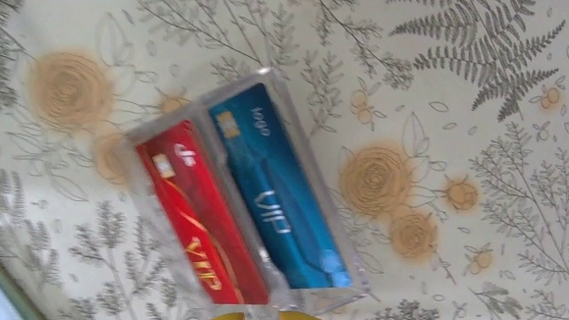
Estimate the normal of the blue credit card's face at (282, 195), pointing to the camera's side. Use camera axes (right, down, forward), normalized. (-0.39, 0.30, -0.87)
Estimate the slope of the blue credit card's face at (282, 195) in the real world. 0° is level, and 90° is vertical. 39 degrees.
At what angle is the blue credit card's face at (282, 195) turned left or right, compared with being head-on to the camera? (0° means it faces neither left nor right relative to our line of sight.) 25 degrees left.
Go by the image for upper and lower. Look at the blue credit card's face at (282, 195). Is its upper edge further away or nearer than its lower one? Nearer.
